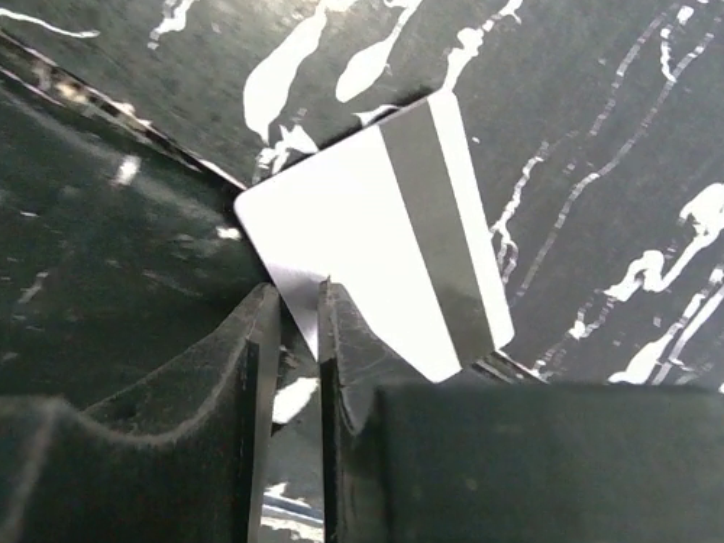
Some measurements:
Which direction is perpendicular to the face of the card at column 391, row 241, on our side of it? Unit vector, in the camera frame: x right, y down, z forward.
x=0.42, y=0.45, z=-0.79

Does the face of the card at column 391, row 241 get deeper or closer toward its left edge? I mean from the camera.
closer

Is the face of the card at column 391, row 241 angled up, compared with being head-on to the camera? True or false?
false

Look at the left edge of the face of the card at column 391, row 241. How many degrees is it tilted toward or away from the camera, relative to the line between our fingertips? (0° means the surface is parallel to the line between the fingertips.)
toward by 22°

